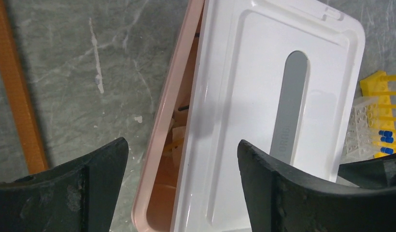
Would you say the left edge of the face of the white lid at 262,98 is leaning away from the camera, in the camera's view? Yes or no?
No

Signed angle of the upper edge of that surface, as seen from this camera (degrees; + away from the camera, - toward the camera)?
-2

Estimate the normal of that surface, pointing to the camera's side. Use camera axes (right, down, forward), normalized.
x=0.39, y=0.09, z=-0.92

